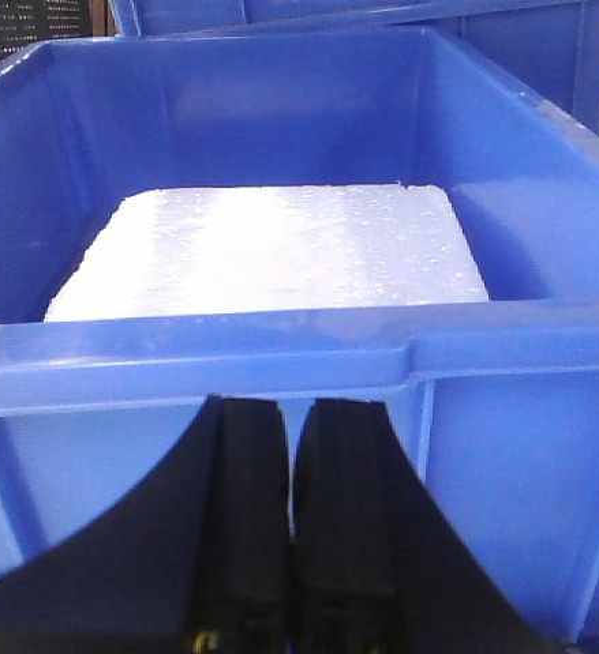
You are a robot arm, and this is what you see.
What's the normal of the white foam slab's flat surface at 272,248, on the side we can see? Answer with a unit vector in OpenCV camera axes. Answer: [-0.02, -0.84, -0.54]
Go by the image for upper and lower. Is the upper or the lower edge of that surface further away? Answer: the upper edge
